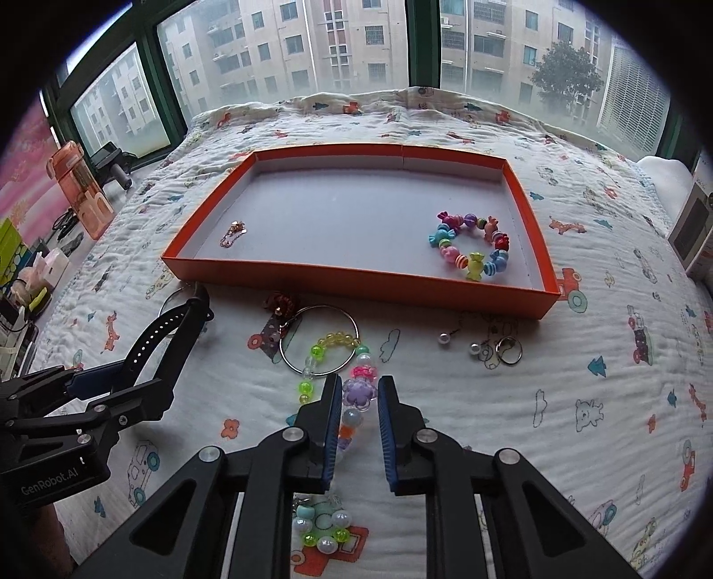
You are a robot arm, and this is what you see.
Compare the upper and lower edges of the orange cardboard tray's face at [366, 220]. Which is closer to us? Lower
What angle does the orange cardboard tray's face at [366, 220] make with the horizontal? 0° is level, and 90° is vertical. 0 deg
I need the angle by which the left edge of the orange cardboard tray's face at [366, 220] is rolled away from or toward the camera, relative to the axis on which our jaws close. 5 deg away
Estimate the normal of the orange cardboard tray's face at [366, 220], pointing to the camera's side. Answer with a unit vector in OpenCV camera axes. x=-0.09, y=-0.61, z=-0.79
